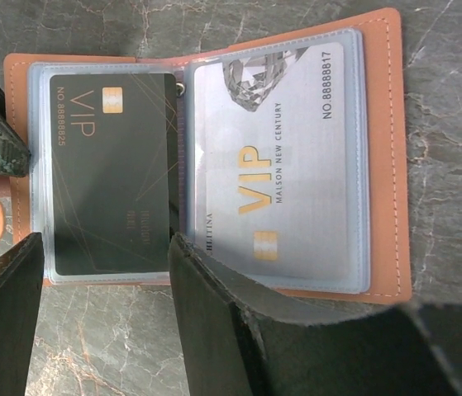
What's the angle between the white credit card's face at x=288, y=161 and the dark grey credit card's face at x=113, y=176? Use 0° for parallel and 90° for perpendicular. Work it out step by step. Normal (right, down, forward): (-0.11, 0.00, -0.99)
Other normal: (0.26, 0.00, -0.96)
Result: 22 degrees
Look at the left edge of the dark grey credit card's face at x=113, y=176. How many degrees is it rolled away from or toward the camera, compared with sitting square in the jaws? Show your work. Normal (right, down, forward): (0.26, 0.00, -0.96)
Line between the fingertips: (0.95, 0.00, 0.32)
Result: 3 degrees away from the camera
